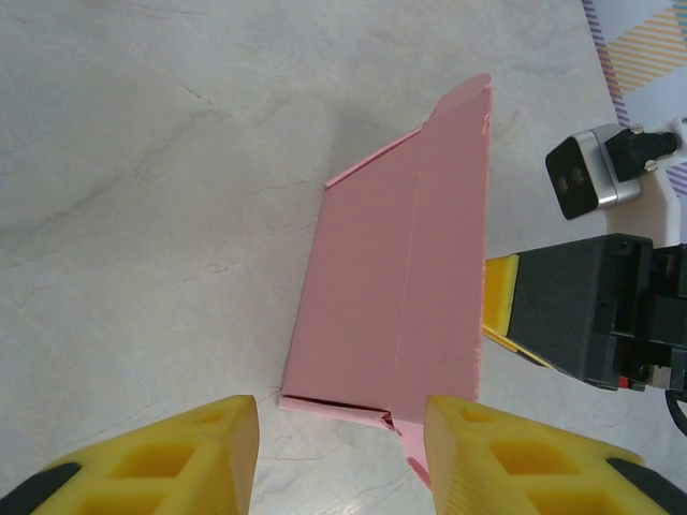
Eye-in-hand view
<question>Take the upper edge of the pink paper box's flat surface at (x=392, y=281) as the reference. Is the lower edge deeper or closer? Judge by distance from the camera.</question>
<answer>Closer.</answer>
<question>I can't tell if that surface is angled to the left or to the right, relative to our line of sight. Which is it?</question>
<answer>To the left.</answer>
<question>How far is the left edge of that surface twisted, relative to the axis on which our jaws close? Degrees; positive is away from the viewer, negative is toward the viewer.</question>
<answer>54</answer>
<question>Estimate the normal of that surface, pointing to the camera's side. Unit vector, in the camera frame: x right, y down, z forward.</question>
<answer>(-0.80, -0.33, -0.49)</answer>
